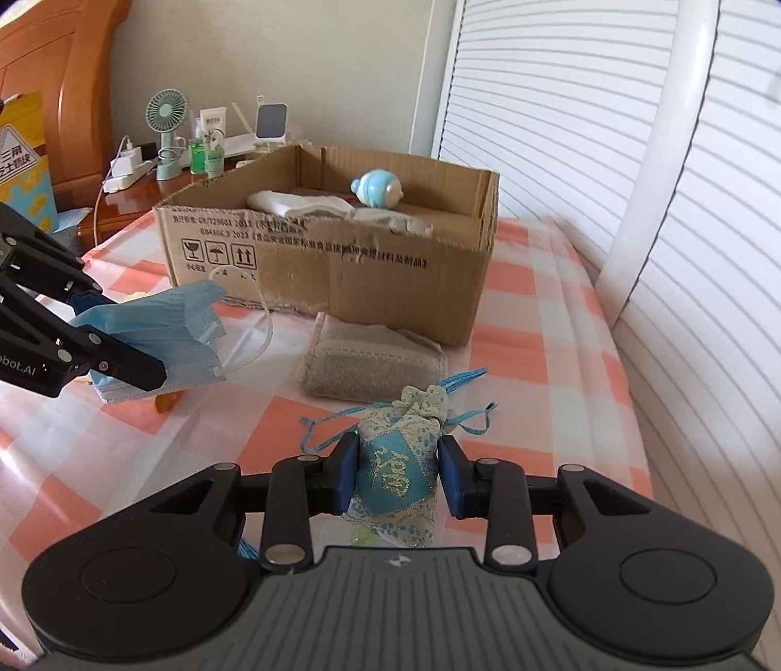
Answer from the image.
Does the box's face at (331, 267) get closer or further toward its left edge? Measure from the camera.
further
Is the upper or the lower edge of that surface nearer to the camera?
upper
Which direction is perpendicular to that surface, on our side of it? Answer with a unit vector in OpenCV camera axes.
[-0.24, 0.59, -0.77]
